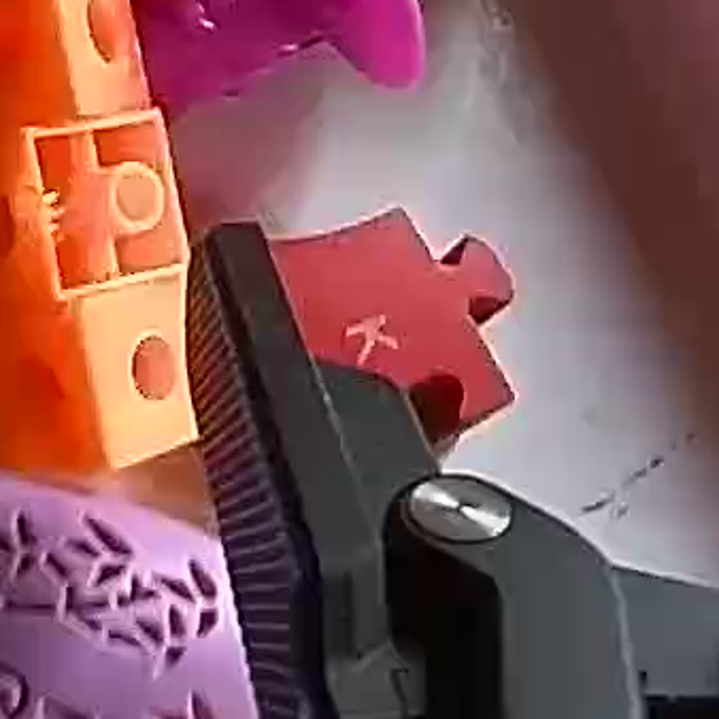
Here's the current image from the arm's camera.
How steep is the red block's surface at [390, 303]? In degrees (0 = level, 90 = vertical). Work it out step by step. Normal (right, down, forward): [0.42, -0.35, -0.83]
Up: [0.39, -0.31, -0.87]
Result: 4 degrees
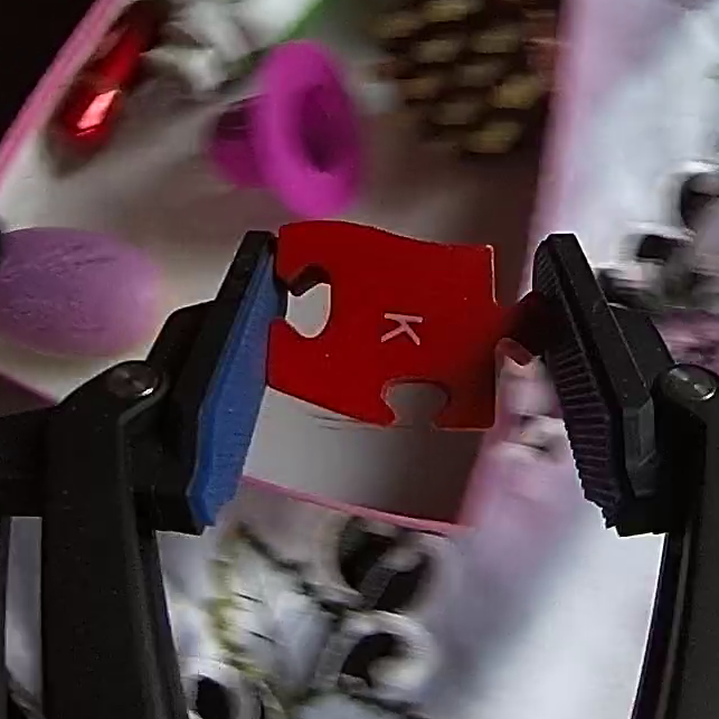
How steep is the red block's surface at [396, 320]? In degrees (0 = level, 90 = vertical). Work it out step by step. Normal (right, down, forward): [-0.06, 0.00, -1.00]
Up: [-0.14, -0.29, -0.95]
Result: 17 degrees
